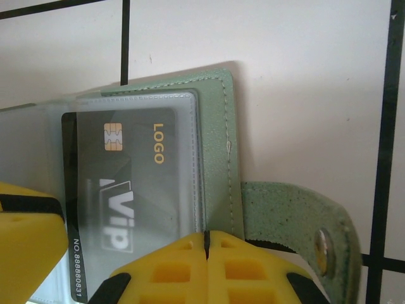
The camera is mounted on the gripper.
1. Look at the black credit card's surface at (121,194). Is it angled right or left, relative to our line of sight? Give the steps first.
Normal (right, down, forward): x=-0.28, y=0.06, z=-0.96
Result: Left.
